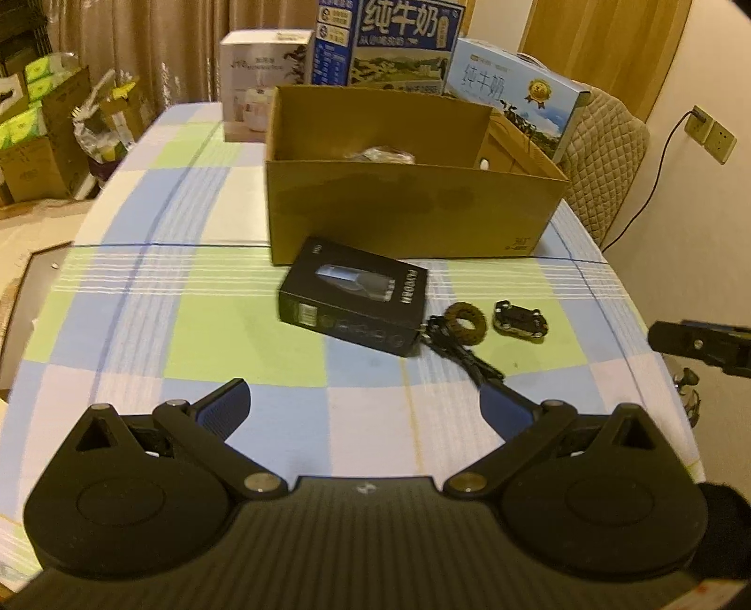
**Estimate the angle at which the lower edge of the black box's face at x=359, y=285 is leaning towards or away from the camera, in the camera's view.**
Towards by 42 deg

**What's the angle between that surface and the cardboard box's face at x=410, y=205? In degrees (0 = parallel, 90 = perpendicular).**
87 deg

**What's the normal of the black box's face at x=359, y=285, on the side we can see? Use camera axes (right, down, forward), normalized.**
x=0.16, y=-0.62, z=-0.77

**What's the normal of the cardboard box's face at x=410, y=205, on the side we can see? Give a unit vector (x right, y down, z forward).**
x=0.20, y=0.81, z=-0.55

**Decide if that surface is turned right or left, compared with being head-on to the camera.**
Right

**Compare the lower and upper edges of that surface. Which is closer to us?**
Upper

